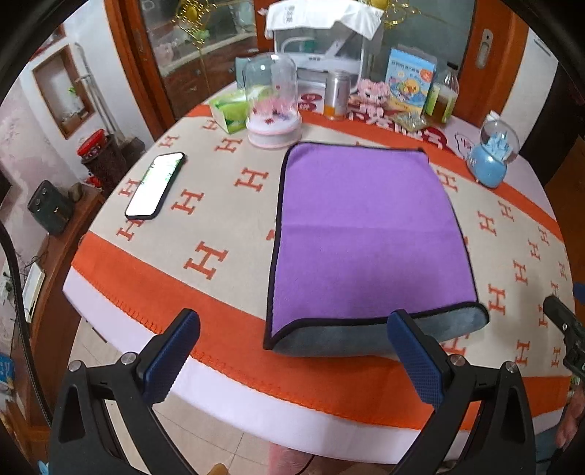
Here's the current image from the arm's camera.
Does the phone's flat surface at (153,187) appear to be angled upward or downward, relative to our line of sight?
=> up
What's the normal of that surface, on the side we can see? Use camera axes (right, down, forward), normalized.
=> (-0.03, -0.50, -0.86)
